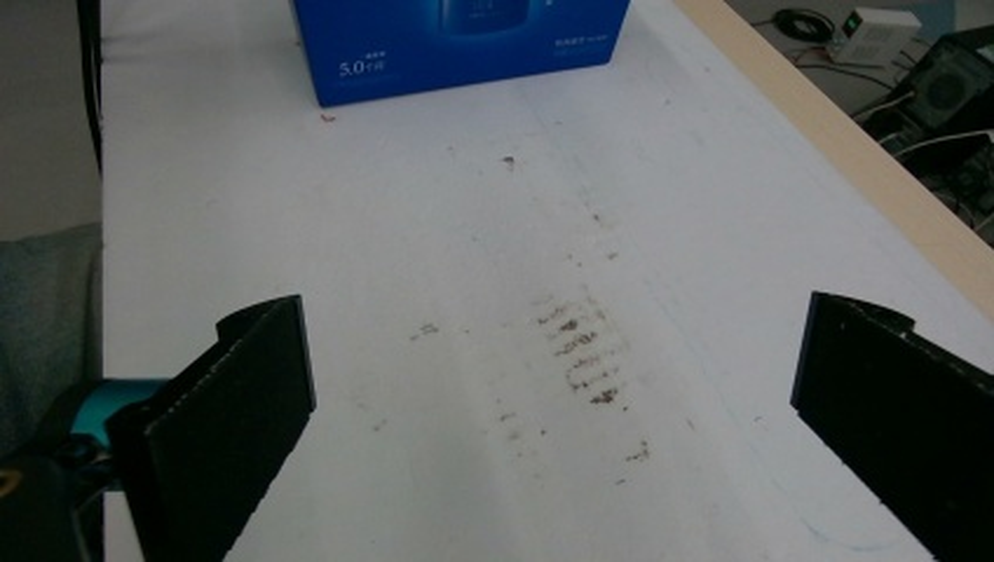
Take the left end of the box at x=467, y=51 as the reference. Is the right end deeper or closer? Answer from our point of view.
deeper

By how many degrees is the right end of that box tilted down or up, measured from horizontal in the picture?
5 degrees up

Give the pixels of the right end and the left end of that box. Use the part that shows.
x=628, y=38 and x=306, y=65

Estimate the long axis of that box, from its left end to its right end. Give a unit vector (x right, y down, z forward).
x=0.93, y=-0.22, z=0.31

